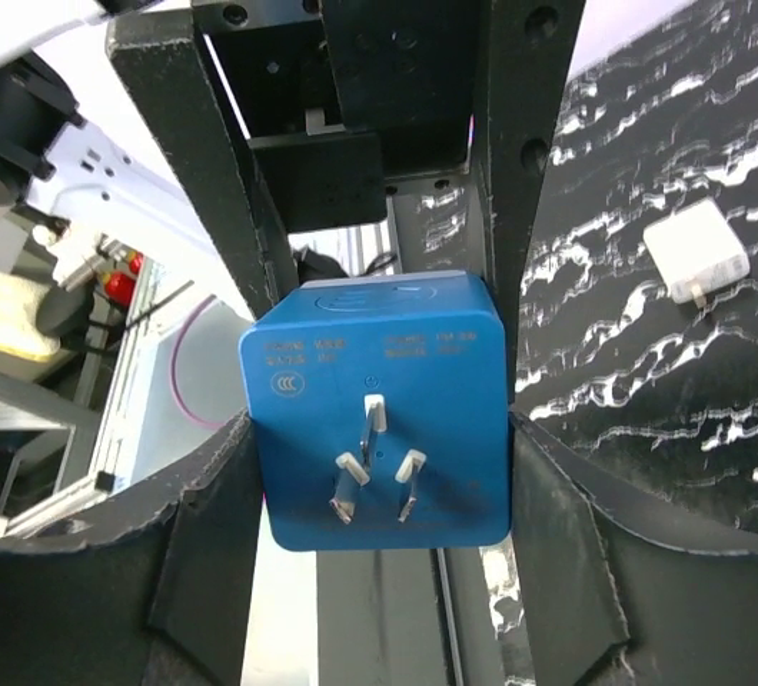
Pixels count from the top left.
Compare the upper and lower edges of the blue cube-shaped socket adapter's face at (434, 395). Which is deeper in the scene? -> lower
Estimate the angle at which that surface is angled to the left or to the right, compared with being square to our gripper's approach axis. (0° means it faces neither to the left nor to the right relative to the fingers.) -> 2° left
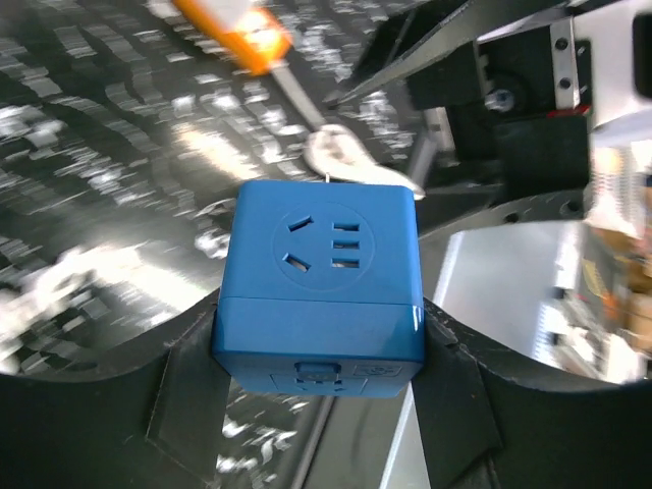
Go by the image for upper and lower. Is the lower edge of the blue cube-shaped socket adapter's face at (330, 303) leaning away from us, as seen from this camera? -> no
